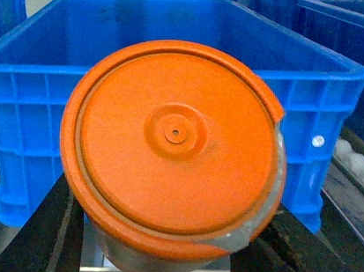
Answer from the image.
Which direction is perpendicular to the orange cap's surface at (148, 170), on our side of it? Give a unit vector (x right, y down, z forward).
(0.17, -0.13, -0.98)
